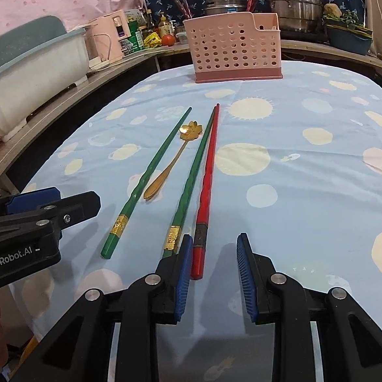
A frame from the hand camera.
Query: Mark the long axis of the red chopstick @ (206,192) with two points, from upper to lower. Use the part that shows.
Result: (218,104) and (195,280)
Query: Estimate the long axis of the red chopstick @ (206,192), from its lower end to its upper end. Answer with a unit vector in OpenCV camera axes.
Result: (0.14, -0.74, 0.66)
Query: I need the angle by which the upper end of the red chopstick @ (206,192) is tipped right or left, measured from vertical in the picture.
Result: Right by 7°
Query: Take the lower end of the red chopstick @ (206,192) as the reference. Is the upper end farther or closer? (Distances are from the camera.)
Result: Farther
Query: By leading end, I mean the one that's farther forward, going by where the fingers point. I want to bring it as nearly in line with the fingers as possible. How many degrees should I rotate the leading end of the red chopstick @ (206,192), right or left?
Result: Turn it left by 4°
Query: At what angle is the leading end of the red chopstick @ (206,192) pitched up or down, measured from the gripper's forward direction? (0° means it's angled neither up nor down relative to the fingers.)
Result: Up by 33°
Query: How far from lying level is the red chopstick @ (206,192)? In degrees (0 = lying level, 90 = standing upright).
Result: 0°
